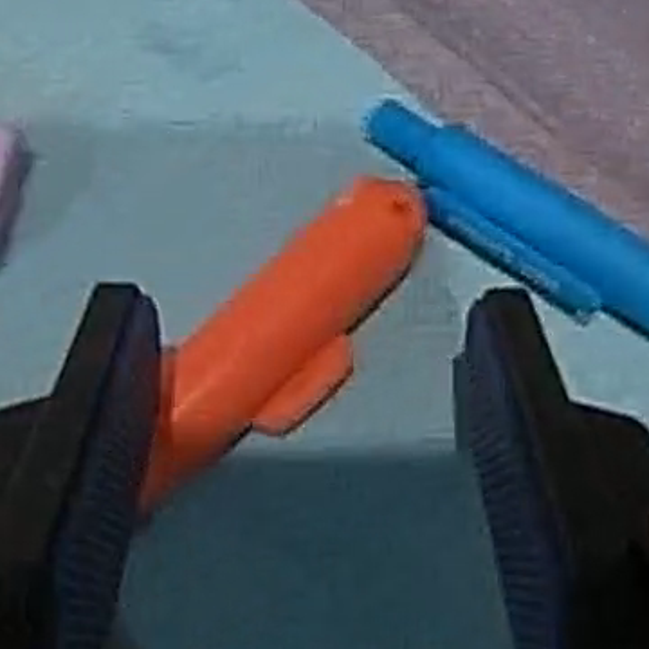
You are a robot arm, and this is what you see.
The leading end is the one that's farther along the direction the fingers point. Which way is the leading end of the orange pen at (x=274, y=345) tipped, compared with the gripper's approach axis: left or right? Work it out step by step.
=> Ends: upper (x=417, y=190); lower (x=127, y=497)
Axis, lower to upper (right, down, forward): [0.66, -0.72, 0.20]
Fingers: [-0.01, -0.50, 0.87]
Result: Right.
